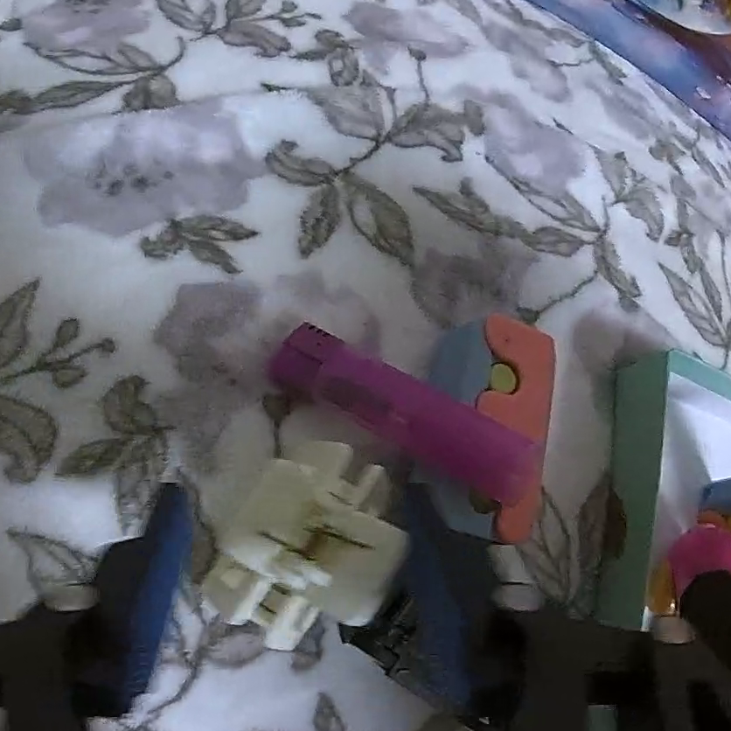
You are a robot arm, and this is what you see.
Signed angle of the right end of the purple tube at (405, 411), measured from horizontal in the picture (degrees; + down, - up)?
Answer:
28
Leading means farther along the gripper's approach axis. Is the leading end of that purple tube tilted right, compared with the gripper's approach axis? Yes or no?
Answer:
No
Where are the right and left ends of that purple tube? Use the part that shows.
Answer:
(531, 478) and (278, 345)
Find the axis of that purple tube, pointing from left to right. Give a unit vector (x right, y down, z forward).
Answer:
(0.88, 0.45, -0.18)
